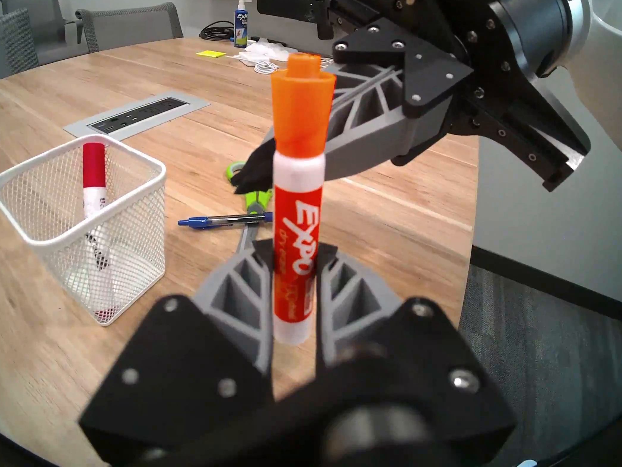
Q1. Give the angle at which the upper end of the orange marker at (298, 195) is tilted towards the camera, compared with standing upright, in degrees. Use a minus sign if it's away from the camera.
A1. -6

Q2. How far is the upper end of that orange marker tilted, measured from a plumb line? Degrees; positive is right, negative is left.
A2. -5

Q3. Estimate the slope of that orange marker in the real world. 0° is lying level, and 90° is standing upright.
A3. 82°

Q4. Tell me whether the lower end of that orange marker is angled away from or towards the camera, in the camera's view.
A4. Away

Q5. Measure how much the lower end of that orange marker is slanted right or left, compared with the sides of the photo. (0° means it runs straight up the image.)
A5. Left by 3°

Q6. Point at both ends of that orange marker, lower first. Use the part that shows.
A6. (290, 344) and (306, 53)

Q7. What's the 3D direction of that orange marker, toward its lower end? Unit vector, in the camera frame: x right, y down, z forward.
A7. x=-0.07, y=0.78, z=0.62

